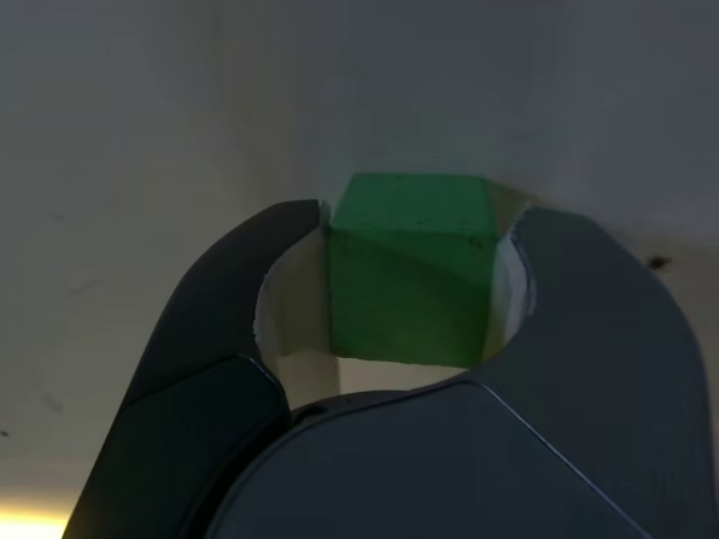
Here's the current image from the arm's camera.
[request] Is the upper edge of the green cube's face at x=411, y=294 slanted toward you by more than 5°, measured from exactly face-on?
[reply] Yep
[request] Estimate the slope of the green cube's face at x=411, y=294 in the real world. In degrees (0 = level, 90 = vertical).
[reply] 9°
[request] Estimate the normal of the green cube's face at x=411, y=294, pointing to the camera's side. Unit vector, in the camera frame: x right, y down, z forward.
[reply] x=-0.12, y=0.40, z=-0.91
